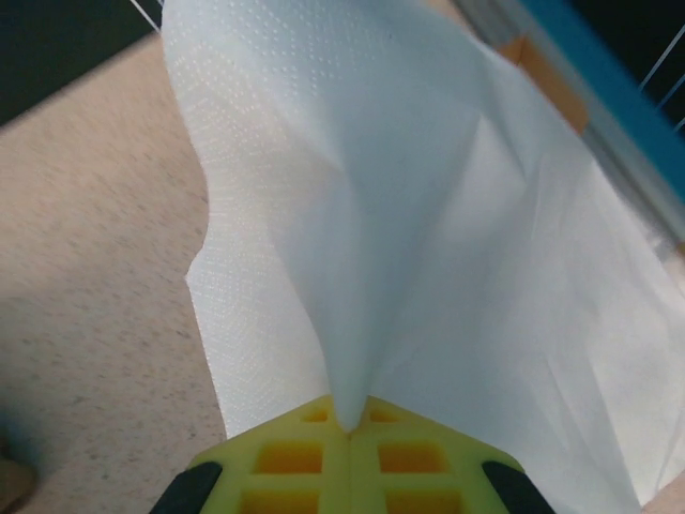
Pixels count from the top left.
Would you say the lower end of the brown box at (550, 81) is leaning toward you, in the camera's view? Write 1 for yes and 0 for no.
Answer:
1
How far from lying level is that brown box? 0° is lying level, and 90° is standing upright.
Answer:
7 degrees
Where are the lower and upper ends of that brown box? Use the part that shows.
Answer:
(589, 125) and (510, 37)
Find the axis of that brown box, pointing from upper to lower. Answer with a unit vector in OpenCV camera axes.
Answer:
[0.55, 0.81, -0.20]
